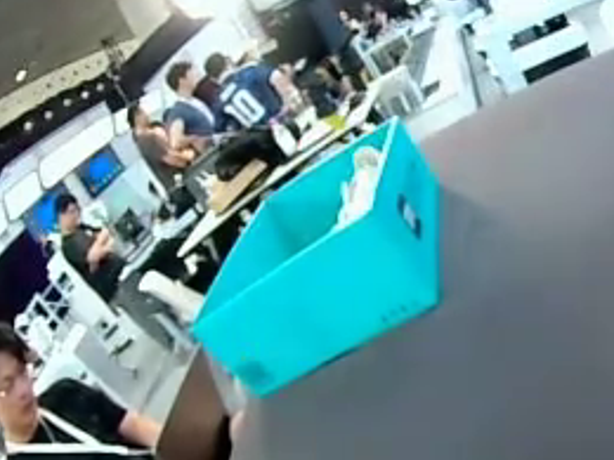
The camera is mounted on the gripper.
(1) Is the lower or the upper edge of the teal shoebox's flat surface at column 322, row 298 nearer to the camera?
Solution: Upper.
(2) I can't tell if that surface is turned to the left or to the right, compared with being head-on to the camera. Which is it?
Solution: Left.
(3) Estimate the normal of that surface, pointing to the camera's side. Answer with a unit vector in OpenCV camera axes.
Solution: x=-0.20, y=0.48, z=-0.86
